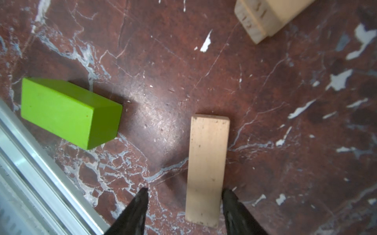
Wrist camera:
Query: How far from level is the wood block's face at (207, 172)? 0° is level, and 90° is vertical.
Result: 1 degree
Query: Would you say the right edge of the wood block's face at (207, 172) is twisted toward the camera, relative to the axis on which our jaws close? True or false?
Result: True
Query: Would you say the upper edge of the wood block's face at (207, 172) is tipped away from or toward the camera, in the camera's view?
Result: Toward the camera
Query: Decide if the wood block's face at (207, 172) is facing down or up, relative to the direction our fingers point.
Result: Up
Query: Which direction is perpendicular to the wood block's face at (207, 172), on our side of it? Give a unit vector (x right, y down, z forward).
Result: (-0.19, 0.16, -0.97)
